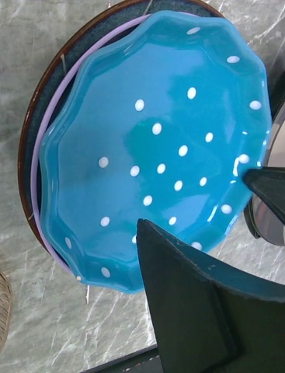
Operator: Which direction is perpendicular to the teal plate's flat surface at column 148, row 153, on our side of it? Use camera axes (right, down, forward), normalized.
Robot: x=0.61, y=0.34, z=-0.72
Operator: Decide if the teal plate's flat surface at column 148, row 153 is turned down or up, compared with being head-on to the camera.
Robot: down
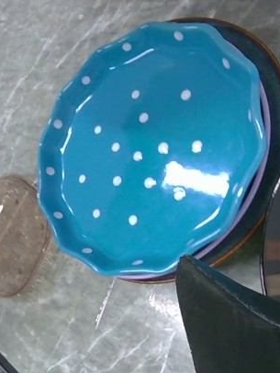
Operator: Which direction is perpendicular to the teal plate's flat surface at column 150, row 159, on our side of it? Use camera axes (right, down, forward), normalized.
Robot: x=-0.52, y=-0.19, z=-0.83
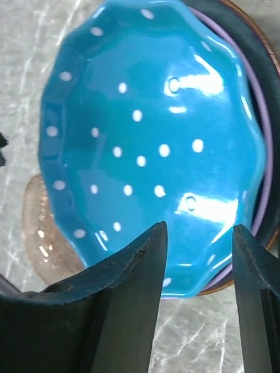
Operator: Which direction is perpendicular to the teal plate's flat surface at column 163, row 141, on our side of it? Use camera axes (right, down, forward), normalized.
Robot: x=-0.71, y=0.13, z=-0.69
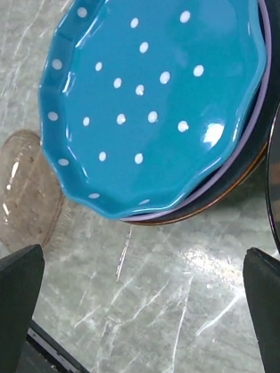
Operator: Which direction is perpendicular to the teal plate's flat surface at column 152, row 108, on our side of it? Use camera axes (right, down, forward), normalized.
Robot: x=-0.61, y=-0.08, z=-0.78
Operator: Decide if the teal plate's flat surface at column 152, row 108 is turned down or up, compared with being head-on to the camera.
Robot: up
